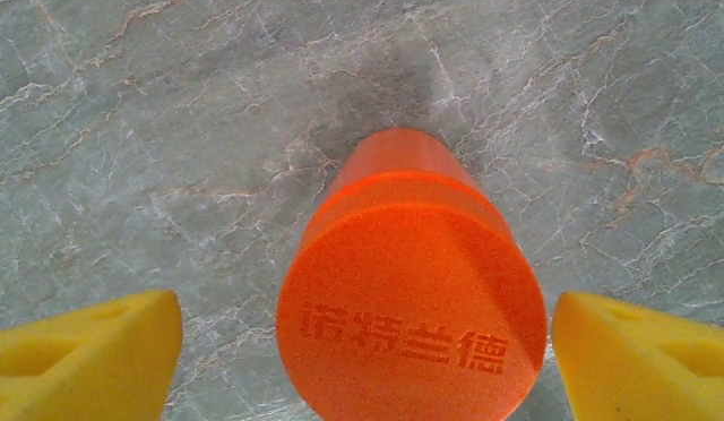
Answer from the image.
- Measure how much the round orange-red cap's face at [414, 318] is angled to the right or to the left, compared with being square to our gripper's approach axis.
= To the left by 4 degrees
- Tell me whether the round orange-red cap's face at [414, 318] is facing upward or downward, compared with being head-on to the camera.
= Downward
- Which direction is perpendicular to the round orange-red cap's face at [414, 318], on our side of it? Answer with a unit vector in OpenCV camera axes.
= (-0.08, 0.27, -0.96)
